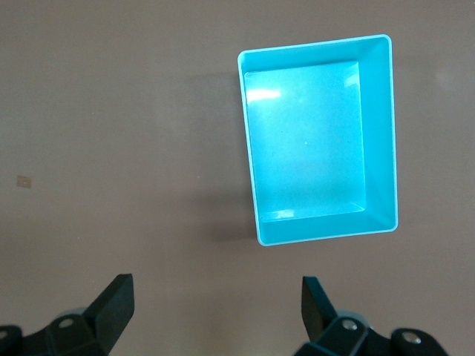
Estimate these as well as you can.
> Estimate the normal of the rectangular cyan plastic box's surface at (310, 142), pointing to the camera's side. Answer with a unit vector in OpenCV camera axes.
[-0.01, 0.14, -0.99]
